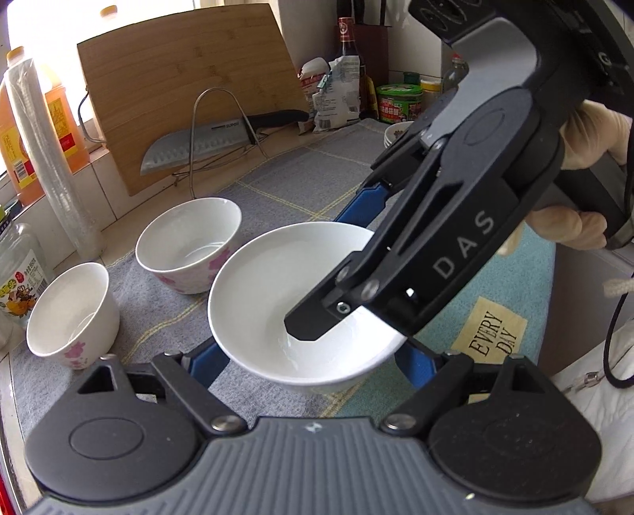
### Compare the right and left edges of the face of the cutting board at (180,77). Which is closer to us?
The left edge.

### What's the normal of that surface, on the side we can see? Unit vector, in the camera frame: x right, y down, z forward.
x=0.69, y=0.14, z=-0.71

